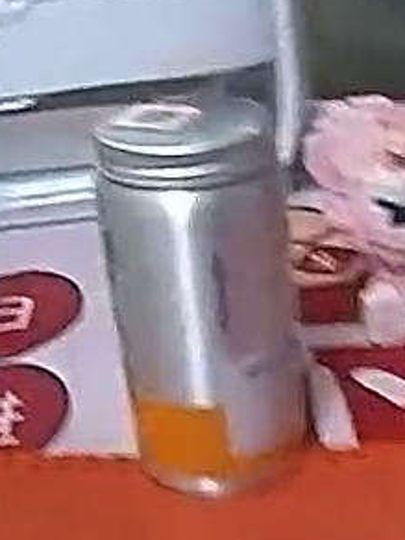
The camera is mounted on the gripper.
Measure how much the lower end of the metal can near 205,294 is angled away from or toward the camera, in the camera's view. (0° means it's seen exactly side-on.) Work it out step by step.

Ends: lower 222,491; upper 184,99
Axis, upper to lower (right, down, forward): (0.08, 0.92, 0.38)
Result: 24° away from the camera.

